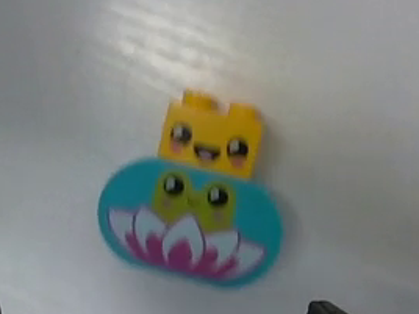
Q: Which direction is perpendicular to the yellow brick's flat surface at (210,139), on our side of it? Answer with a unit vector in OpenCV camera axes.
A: [-0.07, 0.05, -1.00]
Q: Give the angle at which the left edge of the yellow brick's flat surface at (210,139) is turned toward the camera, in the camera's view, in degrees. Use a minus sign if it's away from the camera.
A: -4
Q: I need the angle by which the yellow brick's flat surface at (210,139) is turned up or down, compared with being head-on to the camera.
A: down by 1°
